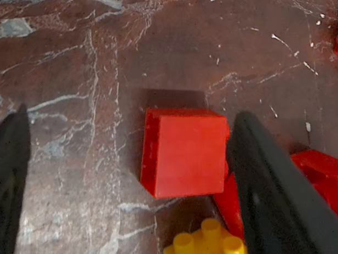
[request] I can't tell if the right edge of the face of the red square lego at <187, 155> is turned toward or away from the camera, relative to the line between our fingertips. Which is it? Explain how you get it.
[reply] Normal (right, down, forward): [0.49, 0.26, -0.83]
Line between the fingertips: [0.99, -0.03, 0.10]
Result: away
